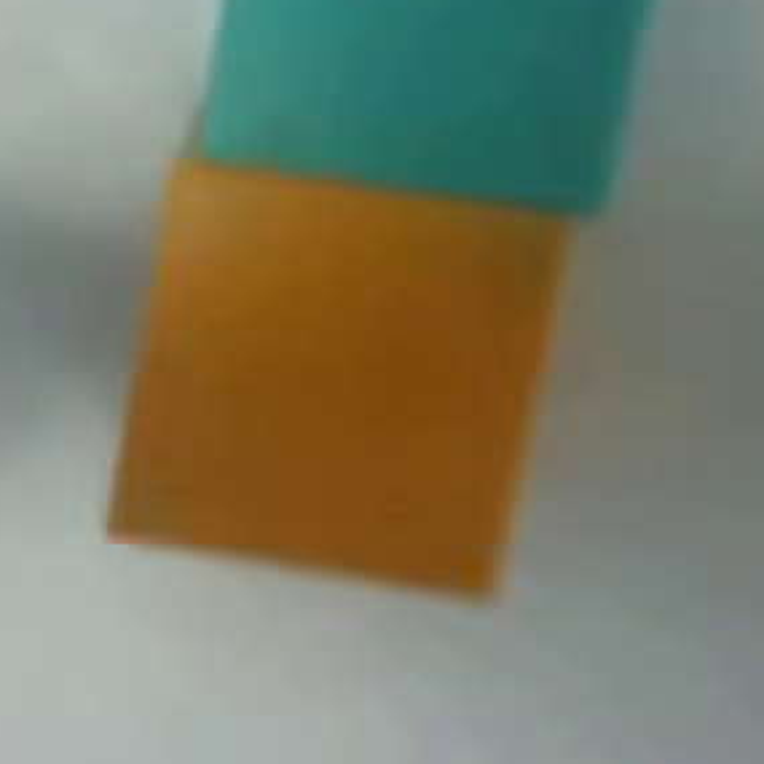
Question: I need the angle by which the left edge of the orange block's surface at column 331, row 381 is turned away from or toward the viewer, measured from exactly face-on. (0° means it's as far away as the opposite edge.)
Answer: toward by 2°

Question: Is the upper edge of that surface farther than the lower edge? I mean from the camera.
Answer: no

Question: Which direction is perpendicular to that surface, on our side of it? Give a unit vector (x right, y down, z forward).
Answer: [0.07, 0.28, -0.96]

